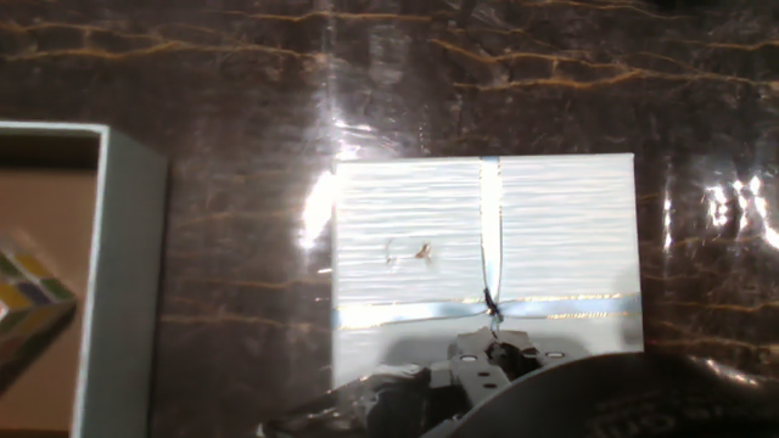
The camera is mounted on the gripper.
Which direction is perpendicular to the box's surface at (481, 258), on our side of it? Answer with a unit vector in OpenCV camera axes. (0.02, -0.08, -1.00)
